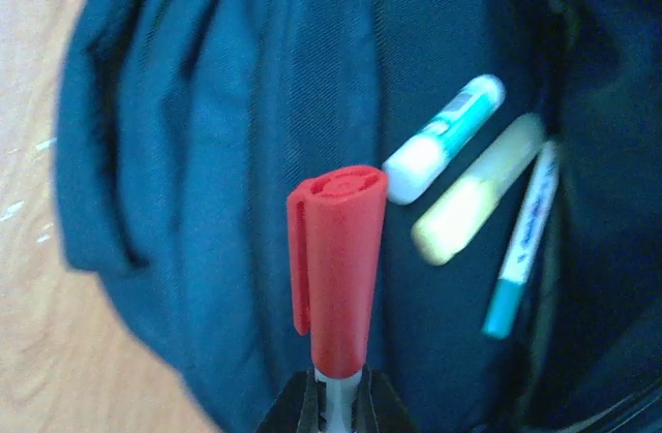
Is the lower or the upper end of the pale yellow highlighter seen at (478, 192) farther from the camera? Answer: the upper end
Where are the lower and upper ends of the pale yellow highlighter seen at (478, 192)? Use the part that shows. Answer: (421, 257) and (541, 118)
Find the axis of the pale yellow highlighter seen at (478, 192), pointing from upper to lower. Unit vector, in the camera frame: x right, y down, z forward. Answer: (-0.63, 0.54, -0.56)
